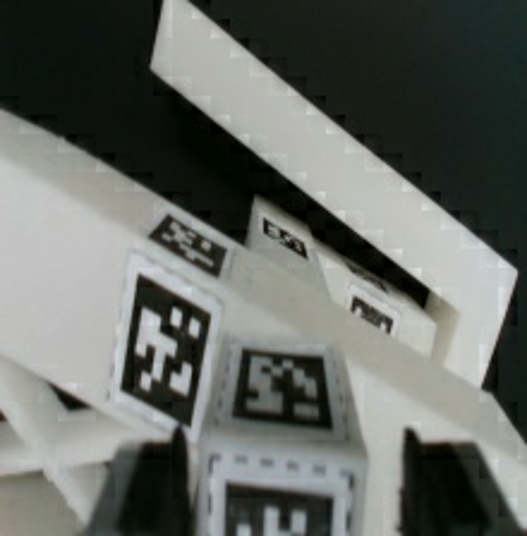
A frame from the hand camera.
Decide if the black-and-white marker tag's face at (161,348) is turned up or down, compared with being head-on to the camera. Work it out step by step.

Normal (right, down, forward): (-0.06, 0.25, -0.97)
Result: down

